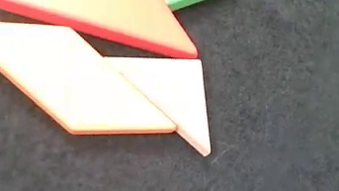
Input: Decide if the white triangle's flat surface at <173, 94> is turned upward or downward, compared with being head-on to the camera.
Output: Upward.
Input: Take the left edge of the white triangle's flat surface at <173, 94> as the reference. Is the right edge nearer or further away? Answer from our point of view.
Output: Further away.
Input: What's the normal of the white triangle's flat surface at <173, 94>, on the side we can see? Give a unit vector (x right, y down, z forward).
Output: x=0.25, y=-0.26, z=-0.93
